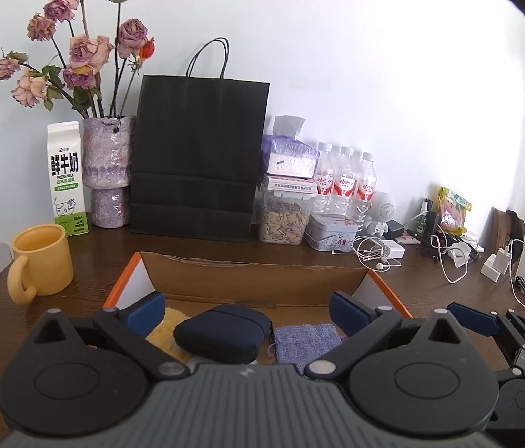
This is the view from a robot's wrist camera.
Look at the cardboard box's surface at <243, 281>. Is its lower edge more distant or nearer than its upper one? More distant.
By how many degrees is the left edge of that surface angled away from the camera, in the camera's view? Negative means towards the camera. -4
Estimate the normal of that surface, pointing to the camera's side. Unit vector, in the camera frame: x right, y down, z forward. (0.12, 0.38, -0.92)
